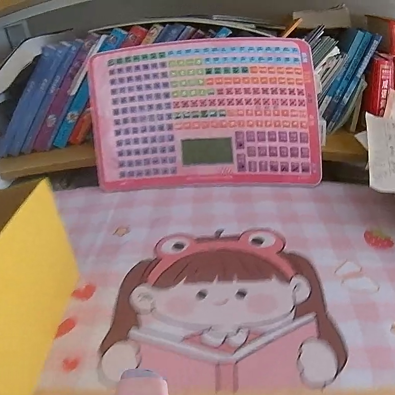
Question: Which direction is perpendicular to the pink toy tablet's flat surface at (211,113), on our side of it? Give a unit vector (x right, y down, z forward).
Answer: (-0.09, 0.08, -0.99)

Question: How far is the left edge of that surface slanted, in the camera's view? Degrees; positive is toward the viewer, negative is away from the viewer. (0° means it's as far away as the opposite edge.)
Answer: -3

